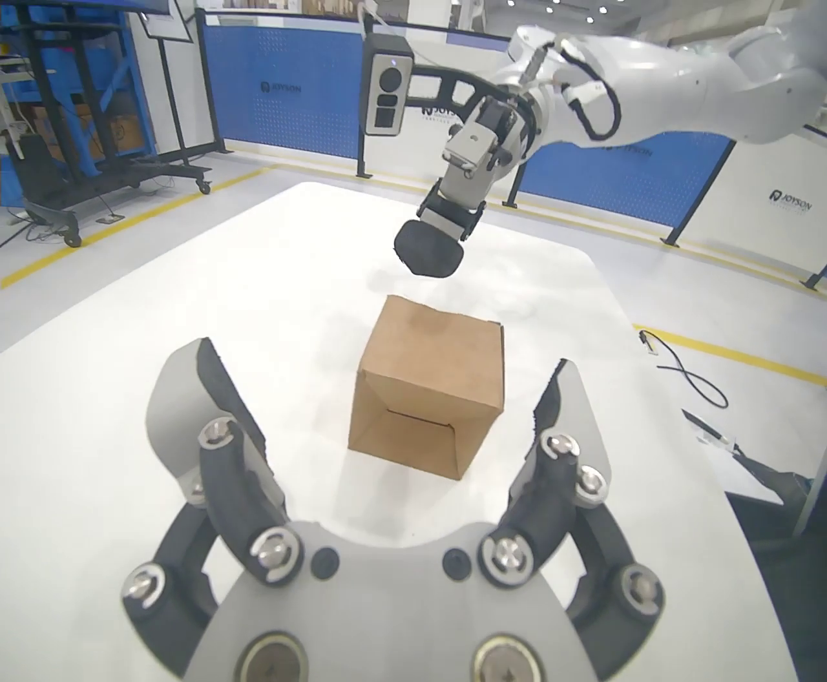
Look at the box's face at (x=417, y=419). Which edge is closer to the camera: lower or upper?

Upper.

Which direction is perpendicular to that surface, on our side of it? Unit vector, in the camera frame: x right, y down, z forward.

(-0.16, 0.61, -0.78)

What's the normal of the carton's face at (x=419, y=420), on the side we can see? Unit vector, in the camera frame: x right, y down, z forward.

(-0.16, 0.61, -0.78)

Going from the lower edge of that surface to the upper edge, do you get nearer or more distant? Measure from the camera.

Nearer.

